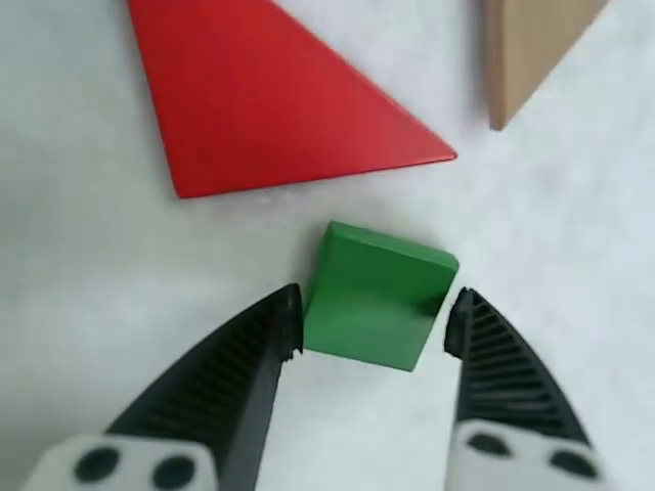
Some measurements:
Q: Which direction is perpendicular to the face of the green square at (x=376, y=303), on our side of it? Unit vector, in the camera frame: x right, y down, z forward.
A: [-0.02, 0.44, -0.90]
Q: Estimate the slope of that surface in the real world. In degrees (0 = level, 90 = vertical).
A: 8°
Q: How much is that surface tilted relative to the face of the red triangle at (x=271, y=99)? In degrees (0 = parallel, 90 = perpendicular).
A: 9°
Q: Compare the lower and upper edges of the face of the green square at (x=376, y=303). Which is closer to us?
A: upper
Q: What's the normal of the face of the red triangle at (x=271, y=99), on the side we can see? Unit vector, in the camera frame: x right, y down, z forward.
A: [-0.04, 0.28, -0.96]
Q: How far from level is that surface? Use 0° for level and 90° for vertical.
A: 1°
